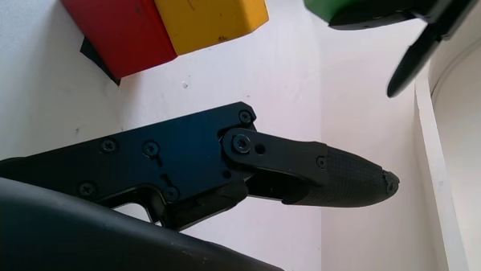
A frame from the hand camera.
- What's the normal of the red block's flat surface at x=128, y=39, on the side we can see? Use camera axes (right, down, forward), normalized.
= (-0.26, 0.57, -0.78)
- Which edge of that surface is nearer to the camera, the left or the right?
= The right edge
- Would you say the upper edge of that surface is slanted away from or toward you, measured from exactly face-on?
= Toward
